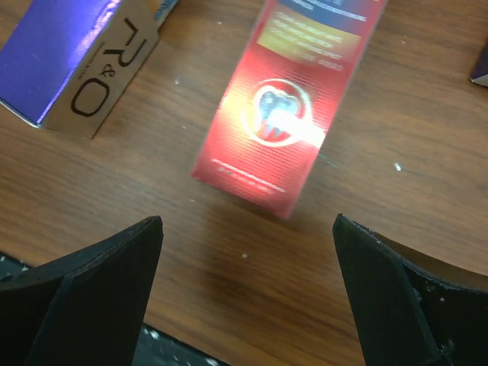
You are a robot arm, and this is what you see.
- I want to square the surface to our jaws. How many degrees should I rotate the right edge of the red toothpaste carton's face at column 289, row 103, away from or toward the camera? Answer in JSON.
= {"turn": "away", "degrees": 4}
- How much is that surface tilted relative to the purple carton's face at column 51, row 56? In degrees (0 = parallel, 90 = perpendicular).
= 2 degrees.
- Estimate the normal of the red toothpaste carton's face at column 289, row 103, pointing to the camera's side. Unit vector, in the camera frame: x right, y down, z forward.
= (-0.09, 0.00, -1.00)
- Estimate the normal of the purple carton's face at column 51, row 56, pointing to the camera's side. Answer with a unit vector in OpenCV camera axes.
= (-0.07, -0.01, -1.00)
